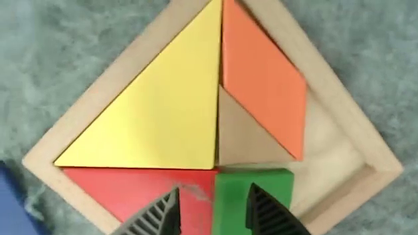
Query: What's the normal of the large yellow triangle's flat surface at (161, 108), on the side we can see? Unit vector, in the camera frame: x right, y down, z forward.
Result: (-0.03, 0.24, -0.97)
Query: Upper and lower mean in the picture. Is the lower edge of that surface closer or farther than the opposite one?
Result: Farther
